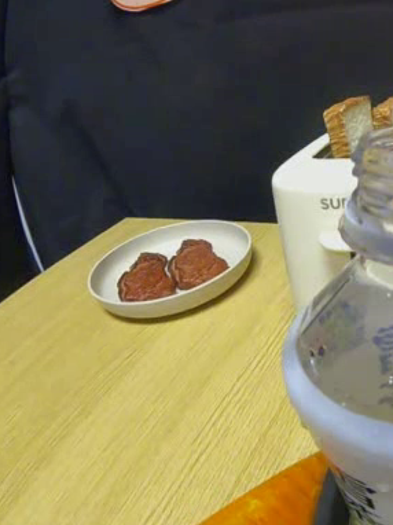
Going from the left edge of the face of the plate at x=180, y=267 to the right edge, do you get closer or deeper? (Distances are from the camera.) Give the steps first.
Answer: Normal (right, down, forward): x=-0.24, y=-0.83, z=-0.50
Result: closer
